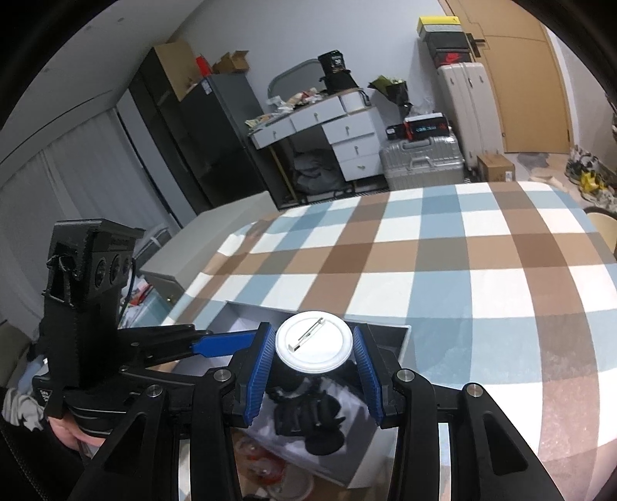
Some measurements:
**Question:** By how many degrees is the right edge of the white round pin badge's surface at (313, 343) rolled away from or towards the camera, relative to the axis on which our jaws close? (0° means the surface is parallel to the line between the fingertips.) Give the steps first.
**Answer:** Normal (right, down, forward): (-0.04, -0.72, -0.69)
Line between the fingertips: (1.00, 0.00, -0.03)
Result: Towards the camera by 1°

